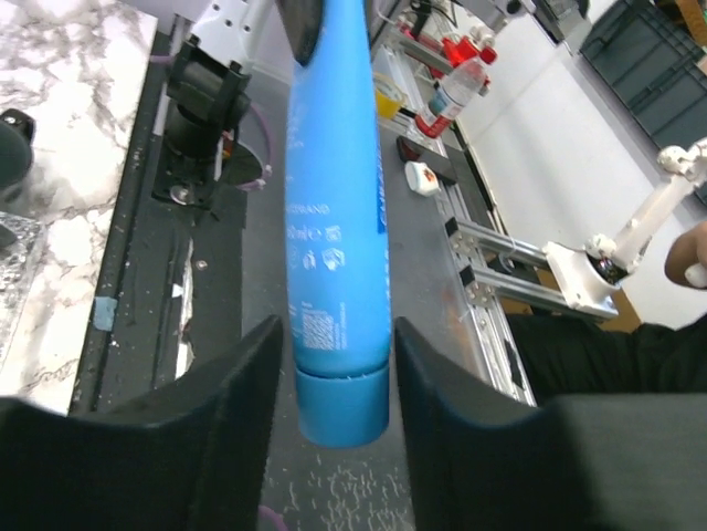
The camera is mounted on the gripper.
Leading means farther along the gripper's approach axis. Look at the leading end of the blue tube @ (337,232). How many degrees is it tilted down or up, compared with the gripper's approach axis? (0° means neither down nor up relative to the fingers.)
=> Up by 47°
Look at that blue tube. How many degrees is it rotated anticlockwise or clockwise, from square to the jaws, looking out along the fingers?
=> Anticlockwise by 2°
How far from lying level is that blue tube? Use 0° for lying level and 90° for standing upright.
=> 37°
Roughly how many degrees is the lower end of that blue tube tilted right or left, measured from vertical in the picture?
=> Right by 2°
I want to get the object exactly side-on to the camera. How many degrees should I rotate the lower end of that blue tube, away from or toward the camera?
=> Turn it toward the camera by 2°
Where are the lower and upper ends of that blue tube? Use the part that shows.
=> (343,447) and (330,0)
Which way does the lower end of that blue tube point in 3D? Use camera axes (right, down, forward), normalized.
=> [0.03, 0.99, 0.11]
